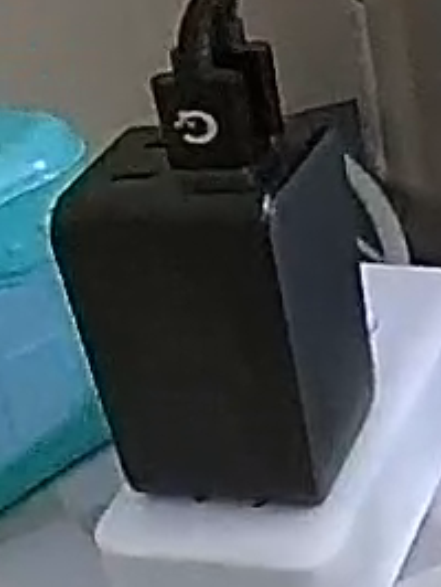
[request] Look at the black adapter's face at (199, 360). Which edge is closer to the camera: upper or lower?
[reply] the upper edge
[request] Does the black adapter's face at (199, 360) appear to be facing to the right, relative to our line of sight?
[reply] no
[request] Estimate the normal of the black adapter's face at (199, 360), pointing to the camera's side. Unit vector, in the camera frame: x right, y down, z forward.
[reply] (-0.27, 0.52, -0.81)
